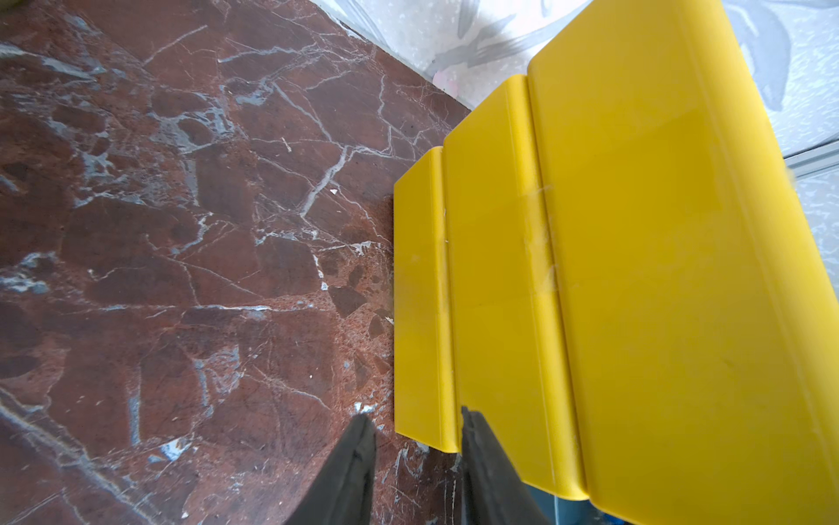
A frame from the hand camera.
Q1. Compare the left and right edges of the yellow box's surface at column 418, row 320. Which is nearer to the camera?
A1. right

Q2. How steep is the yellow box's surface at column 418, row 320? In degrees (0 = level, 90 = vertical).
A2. 86 degrees

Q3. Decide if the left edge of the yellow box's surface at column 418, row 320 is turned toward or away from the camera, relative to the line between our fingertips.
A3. away

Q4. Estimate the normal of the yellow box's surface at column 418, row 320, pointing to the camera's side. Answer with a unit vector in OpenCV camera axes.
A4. (-0.85, -0.09, -0.51)

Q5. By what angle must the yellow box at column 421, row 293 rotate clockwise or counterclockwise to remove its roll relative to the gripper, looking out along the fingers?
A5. turn it clockwise by 2 degrees

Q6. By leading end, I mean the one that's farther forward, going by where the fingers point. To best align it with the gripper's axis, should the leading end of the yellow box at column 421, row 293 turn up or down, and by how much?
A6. turn it down by 49 degrees

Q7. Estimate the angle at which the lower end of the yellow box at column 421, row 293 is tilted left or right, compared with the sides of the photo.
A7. right by 2 degrees

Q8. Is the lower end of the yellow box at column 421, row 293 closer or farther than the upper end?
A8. closer

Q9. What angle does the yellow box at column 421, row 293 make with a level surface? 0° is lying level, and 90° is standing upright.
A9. 2 degrees

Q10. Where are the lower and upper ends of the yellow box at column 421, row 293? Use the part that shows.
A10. column 426, row 452 and column 416, row 148

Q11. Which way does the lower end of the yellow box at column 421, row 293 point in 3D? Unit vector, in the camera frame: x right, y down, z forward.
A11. (0.03, 0.97, -0.23)

